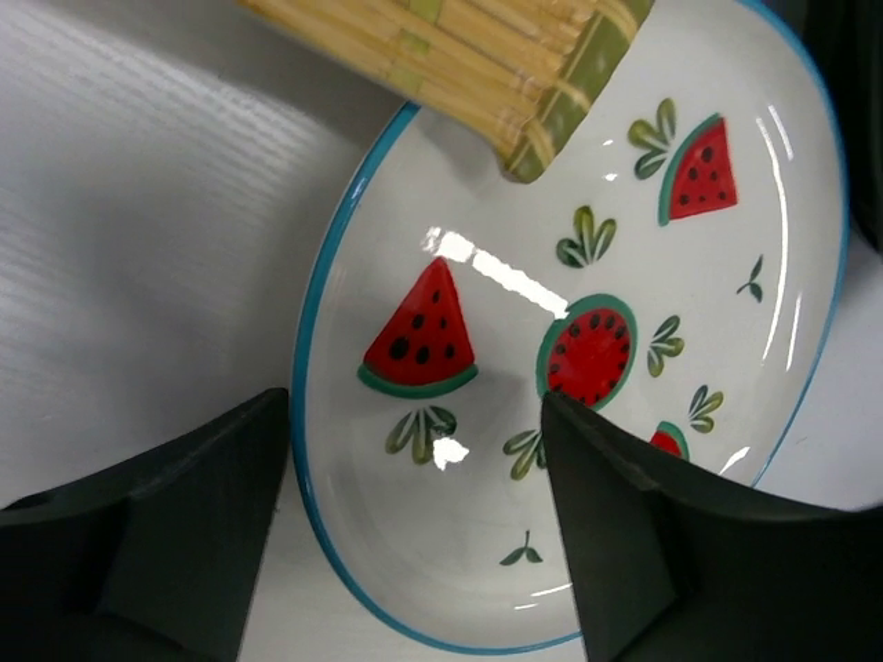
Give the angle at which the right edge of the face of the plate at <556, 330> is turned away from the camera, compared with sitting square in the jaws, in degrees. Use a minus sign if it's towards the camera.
26
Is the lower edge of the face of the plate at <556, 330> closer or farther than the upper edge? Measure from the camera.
farther
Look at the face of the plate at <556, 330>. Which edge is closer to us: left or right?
left
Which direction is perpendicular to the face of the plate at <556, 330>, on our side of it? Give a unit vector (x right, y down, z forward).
[0.44, 0.30, -0.85]
